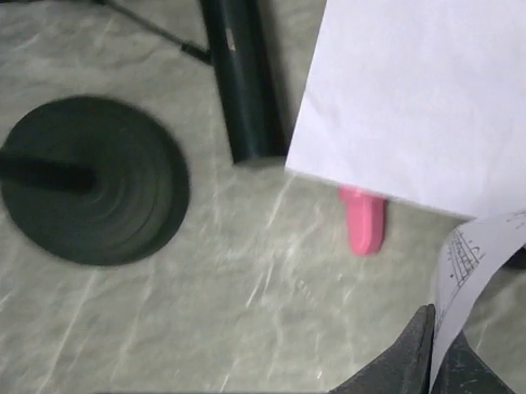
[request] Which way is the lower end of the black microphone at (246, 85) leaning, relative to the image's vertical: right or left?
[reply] Right
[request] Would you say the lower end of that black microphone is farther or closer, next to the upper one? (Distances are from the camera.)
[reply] Closer
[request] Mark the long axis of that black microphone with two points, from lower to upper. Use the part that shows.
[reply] (261, 161) and (230, 0)
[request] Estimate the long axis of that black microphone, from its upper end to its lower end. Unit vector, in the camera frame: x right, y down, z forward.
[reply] (0.16, 0.98, -0.12)
